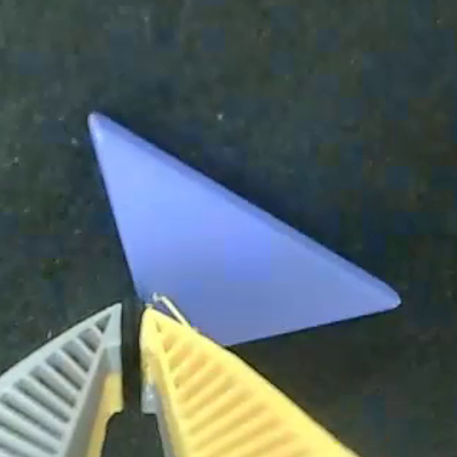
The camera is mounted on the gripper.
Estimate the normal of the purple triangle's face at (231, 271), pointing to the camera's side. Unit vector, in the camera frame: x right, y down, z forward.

x=-0.01, y=0.43, z=-0.90

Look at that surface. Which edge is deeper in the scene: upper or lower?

the lower edge

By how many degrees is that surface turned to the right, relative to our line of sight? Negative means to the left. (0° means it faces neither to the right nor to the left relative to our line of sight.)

-1

